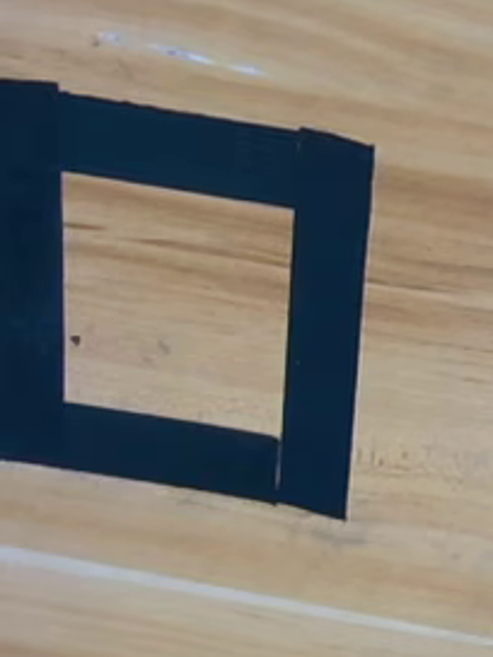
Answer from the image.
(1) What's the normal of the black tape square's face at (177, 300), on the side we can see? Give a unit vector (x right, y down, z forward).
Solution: [-0.52, 0.16, -0.84]
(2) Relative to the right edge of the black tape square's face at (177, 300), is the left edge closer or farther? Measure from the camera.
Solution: farther
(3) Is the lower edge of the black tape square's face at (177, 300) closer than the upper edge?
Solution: no
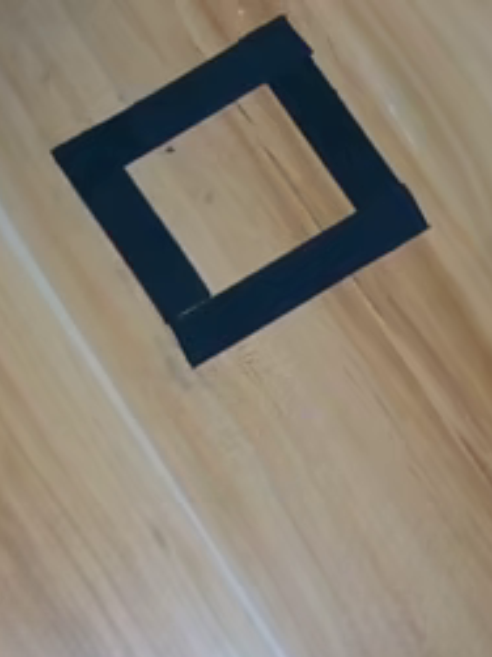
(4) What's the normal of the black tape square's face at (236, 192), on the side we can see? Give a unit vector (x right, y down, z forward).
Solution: [-0.09, -0.40, -0.91]
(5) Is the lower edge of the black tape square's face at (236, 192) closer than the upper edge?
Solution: yes
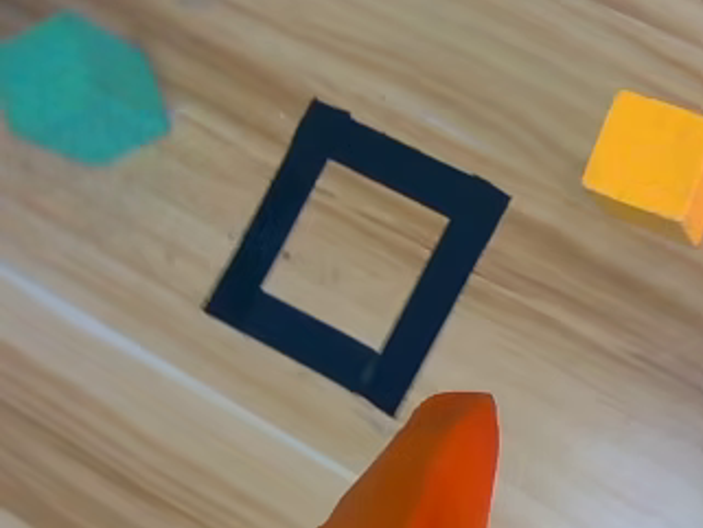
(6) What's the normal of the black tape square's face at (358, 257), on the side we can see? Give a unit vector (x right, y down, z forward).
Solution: [-0.50, -0.19, -0.85]
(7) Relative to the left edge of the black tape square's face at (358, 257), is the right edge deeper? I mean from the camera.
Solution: no
